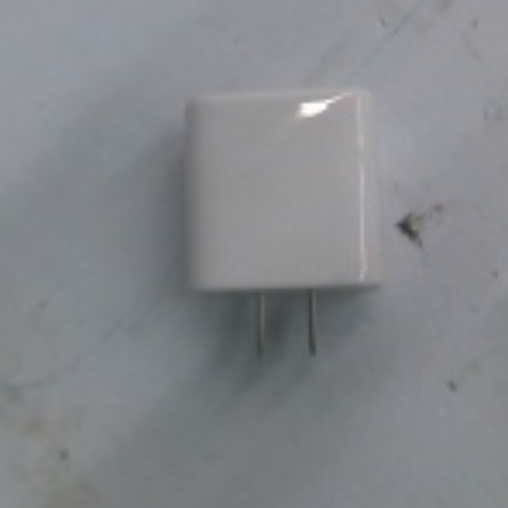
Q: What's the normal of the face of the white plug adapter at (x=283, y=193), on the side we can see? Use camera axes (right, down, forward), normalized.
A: (-0.05, -0.11, -0.99)
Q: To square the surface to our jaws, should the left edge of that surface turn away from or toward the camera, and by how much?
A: turn it toward the camera by 5°
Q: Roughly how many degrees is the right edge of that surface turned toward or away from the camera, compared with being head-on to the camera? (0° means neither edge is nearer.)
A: toward by 1°
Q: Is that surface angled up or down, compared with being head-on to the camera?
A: up
